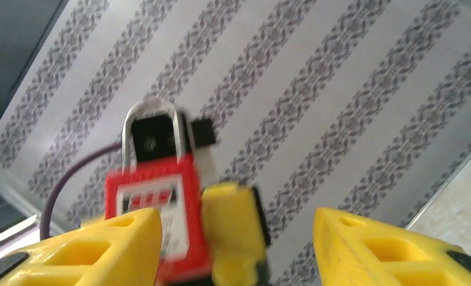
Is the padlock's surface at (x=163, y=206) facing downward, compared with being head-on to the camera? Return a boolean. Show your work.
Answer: Normal (right, down, forward): x=-0.05, y=-0.44, z=-0.89
Result: False
